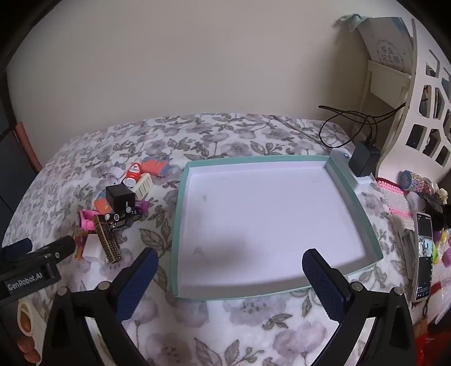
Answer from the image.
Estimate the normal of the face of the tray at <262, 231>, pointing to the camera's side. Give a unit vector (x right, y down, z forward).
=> (-0.06, -0.70, -0.72)
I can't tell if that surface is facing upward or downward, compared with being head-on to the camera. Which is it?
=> Up
